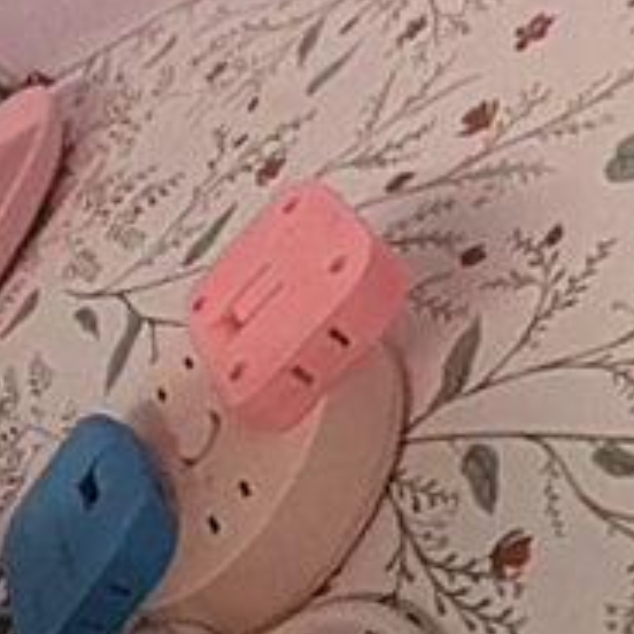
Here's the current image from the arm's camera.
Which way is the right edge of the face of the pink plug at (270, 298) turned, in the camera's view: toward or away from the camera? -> toward
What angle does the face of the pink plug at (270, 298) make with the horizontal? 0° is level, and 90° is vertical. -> 5 degrees
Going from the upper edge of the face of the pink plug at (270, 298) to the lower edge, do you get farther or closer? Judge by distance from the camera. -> closer
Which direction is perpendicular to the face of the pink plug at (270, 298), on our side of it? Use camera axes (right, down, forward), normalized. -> (-0.67, -0.47, -0.57)
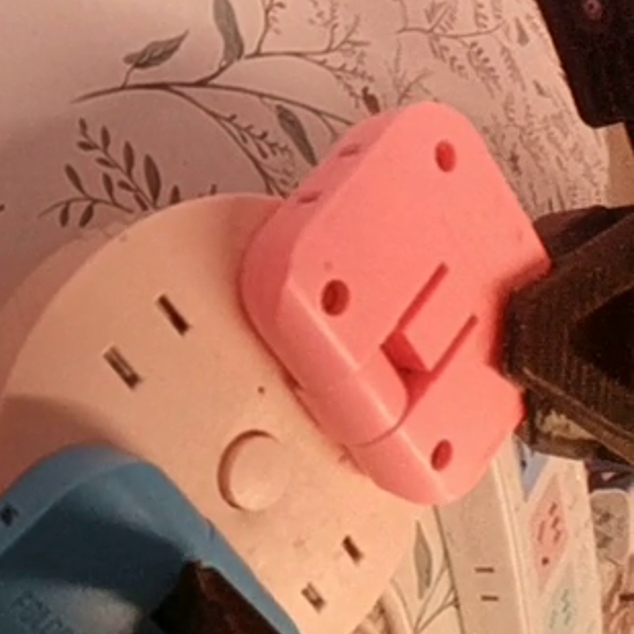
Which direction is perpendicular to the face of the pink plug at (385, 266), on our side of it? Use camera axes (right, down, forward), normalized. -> (0.54, 0.04, -0.84)
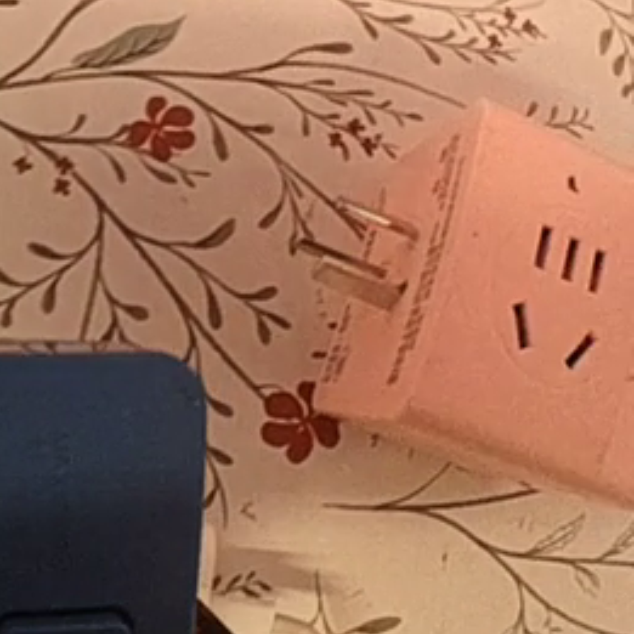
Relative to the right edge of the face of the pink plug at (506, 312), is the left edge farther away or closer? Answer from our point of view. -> closer
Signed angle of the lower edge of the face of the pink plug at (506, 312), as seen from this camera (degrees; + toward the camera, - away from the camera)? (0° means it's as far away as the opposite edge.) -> 4
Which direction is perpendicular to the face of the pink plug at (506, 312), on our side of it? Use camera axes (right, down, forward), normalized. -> (0.26, -0.06, -0.96)
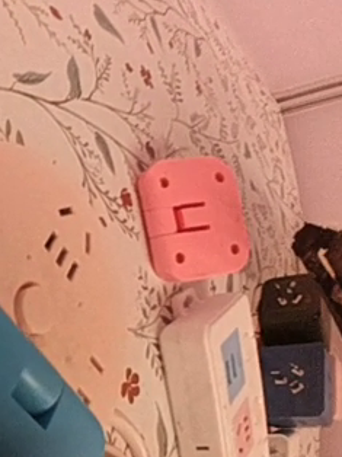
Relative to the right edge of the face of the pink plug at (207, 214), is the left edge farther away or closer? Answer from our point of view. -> closer
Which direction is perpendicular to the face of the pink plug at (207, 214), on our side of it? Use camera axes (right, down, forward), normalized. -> (0.47, -0.07, -0.88)
